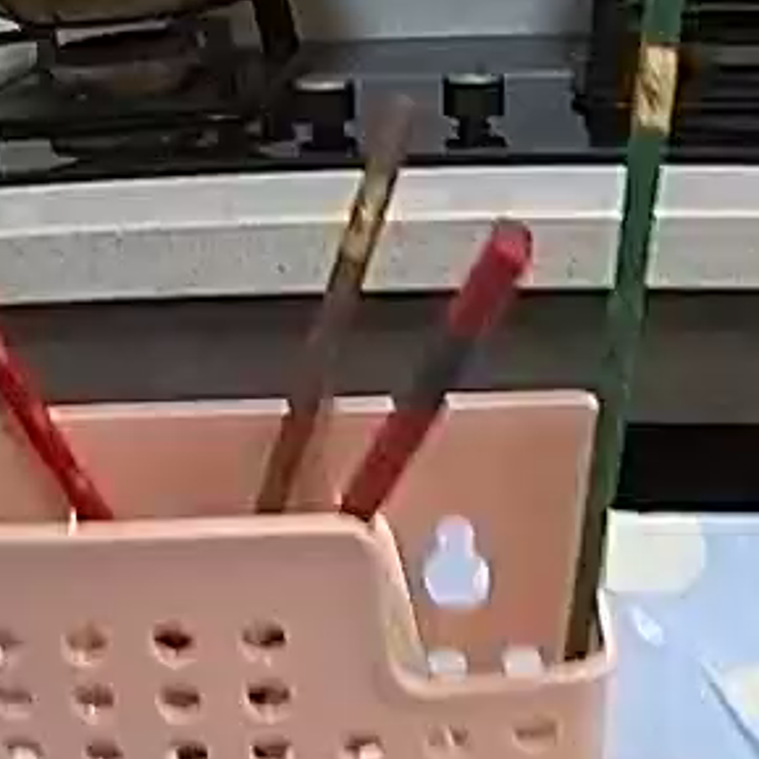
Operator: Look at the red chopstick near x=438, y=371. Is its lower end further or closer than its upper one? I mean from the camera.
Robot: Further
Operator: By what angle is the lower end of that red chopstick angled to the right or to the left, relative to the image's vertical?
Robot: Left by 30°
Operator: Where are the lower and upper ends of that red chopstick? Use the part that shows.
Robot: x=353, y=518 and x=523, y=225
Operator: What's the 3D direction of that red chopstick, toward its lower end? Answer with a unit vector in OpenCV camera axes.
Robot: (-0.38, 0.70, 0.60)
